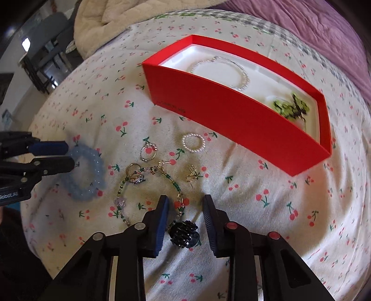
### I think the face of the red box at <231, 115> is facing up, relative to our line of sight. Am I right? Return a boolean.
false

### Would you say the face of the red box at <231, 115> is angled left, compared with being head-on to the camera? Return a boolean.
true

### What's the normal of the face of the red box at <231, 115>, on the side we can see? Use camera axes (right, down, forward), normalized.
x=-0.53, y=0.76, z=-0.37

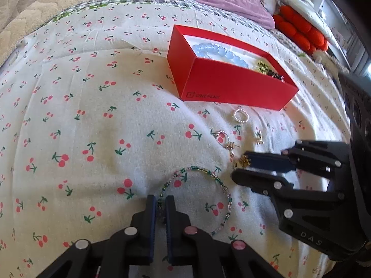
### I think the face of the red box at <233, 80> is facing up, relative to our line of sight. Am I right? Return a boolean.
false

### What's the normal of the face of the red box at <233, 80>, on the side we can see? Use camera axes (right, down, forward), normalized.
x=0.21, y=0.85, z=-0.48

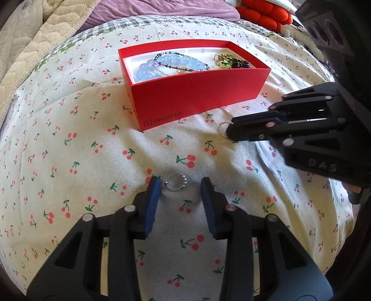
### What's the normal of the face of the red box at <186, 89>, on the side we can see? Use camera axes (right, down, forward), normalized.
x=0.40, y=0.80, z=-0.44

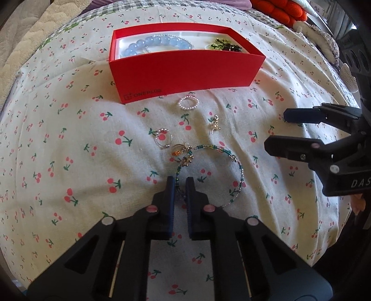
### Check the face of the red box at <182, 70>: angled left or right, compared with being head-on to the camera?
right

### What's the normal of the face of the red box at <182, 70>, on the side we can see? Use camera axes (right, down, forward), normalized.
x=0.31, y=0.89, z=-0.35

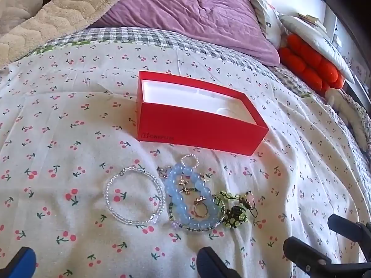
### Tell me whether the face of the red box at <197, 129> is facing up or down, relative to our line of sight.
down

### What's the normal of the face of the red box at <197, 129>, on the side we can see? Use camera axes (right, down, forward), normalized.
x=0.16, y=0.67, z=-0.72

